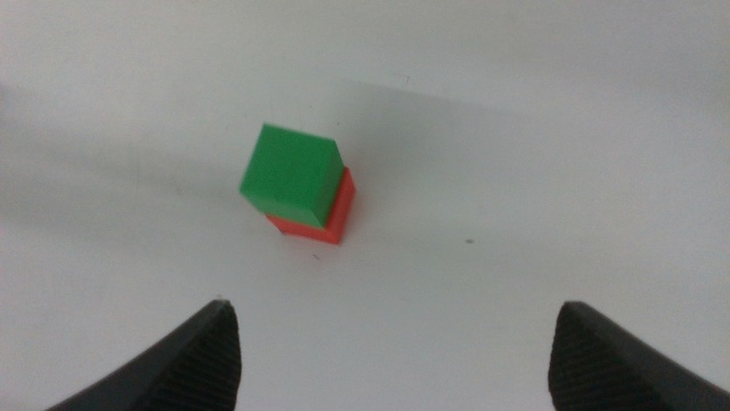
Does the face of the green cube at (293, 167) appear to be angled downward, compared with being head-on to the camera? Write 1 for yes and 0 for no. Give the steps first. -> Normal (right, down, forward): (-0.06, -0.25, -0.97)
Result: 0
